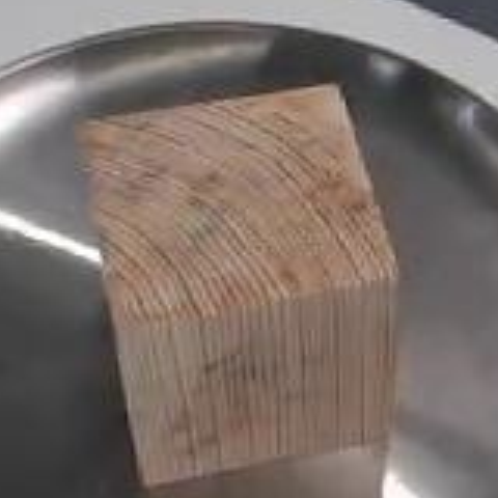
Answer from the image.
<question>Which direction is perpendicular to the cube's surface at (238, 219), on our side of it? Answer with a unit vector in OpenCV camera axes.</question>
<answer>x=-0.07, y=-0.65, z=-0.76</answer>
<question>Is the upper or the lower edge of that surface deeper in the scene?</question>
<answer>The upper edge</answer>
